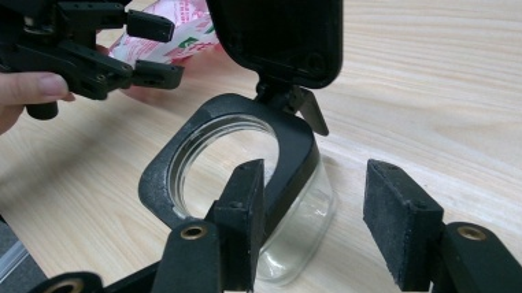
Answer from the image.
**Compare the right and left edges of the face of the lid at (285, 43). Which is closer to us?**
Right.

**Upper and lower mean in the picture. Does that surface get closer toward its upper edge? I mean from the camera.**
Yes.

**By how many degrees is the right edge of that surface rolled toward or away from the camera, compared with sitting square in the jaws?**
38 degrees toward.

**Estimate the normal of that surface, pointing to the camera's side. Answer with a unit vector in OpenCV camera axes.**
x=-0.66, y=0.61, z=-0.43

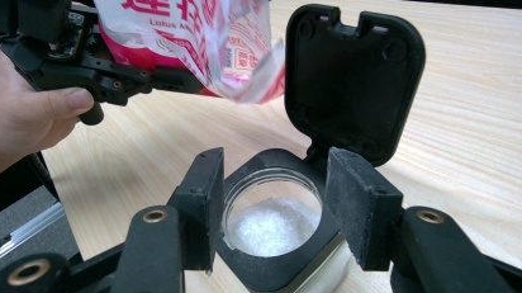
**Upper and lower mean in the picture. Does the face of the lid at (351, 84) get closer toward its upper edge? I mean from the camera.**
Yes.

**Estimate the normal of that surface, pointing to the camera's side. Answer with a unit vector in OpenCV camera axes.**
x=-0.77, y=0.42, z=-0.48

